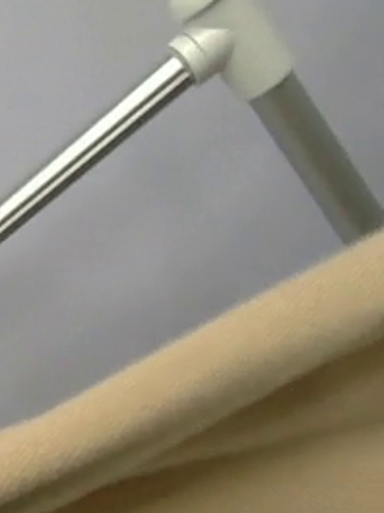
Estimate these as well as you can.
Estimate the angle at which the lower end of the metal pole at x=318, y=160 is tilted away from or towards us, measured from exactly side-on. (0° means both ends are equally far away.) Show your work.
Ends: lower x=363, y=235; upper x=272, y=86
Axis, upper to lower (right, down, forward): x=0.50, y=0.74, z=0.44
Result: 25° away from us
